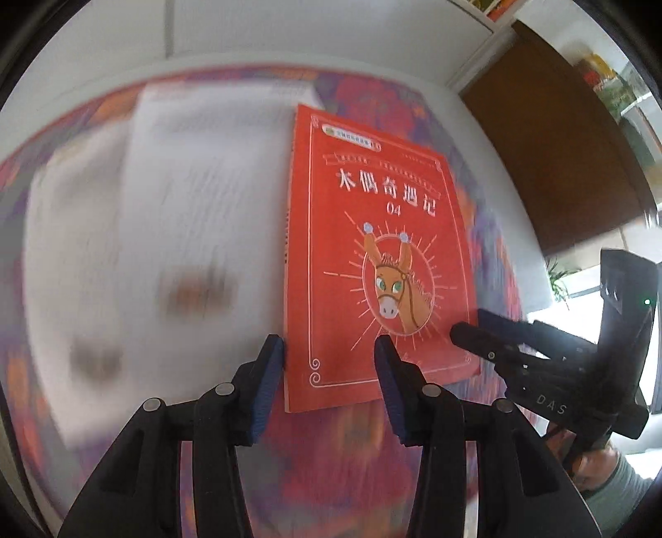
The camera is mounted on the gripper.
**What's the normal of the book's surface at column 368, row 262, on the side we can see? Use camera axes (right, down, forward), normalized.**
x=0.38, y=-0.31, z=-0.87

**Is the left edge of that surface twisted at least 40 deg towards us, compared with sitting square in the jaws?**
no

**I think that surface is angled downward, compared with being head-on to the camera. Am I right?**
no

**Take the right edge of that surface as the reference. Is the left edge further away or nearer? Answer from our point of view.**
nearer

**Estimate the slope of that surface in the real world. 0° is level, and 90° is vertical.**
4 deg

